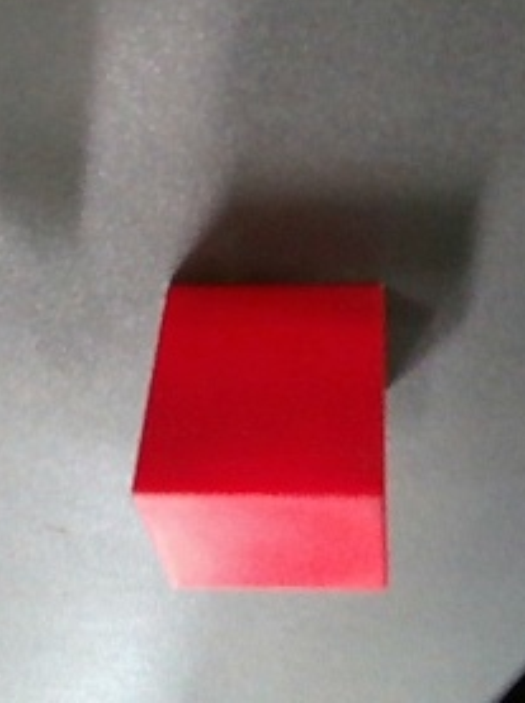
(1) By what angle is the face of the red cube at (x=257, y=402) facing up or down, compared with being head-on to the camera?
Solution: 30 deg up
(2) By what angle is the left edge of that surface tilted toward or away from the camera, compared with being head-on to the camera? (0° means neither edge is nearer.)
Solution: 7 deg away
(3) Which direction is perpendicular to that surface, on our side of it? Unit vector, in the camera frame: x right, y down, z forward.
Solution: [-0.11, -0.54, -0.83]
